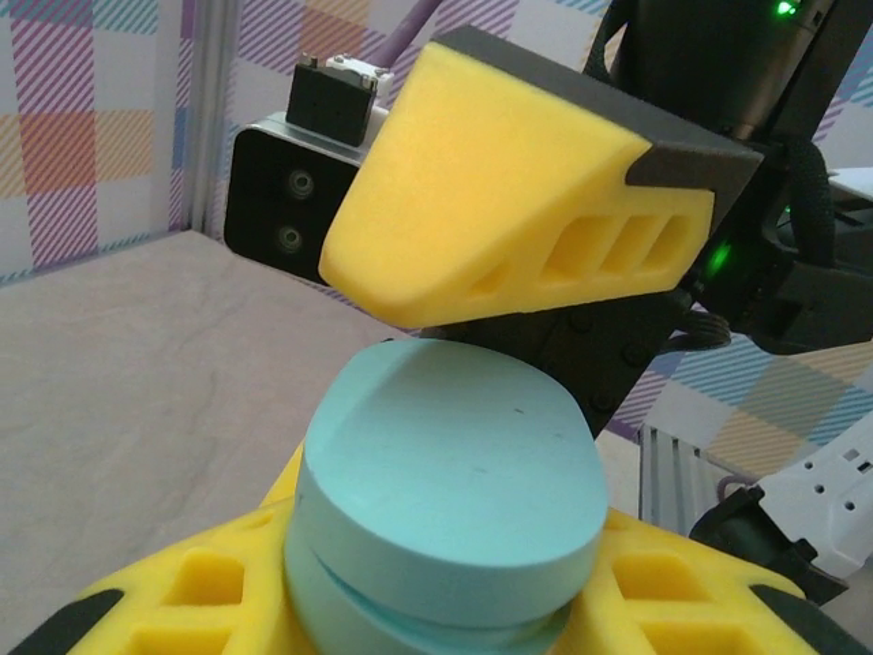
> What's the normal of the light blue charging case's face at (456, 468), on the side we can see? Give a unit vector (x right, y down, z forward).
x=0.17, y=-0.90, z=-0.39
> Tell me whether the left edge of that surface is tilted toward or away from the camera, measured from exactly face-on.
Toward the camera
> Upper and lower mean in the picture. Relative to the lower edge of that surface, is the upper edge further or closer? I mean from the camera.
Further
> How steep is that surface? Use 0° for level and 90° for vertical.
10 deg
